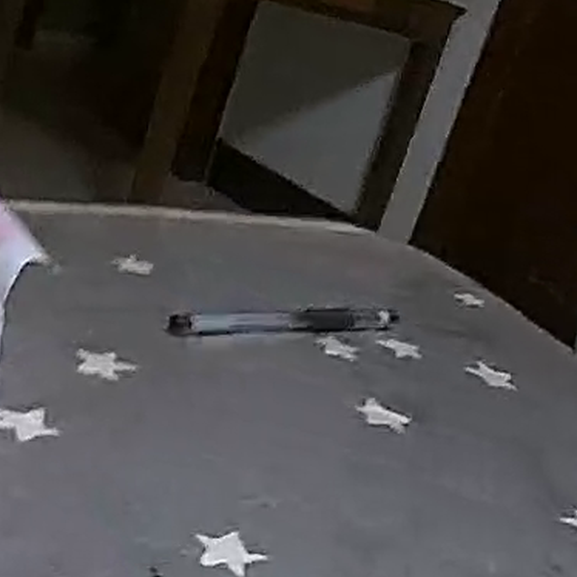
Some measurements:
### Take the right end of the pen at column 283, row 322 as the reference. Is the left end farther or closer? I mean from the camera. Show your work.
Ends: left column 167, row 326; right column 400, row 320
Axis, right to left (right, down, forward): [-0.72, 0.00, -0.69]
Result: closer

